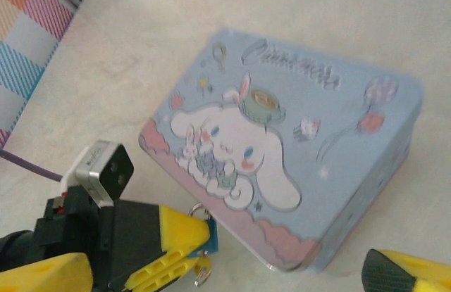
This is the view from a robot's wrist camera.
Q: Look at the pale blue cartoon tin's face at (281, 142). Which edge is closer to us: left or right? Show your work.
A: Normal (right, down, forward): x=-0.47, y=-0.40, z=-0.79
Result: Right
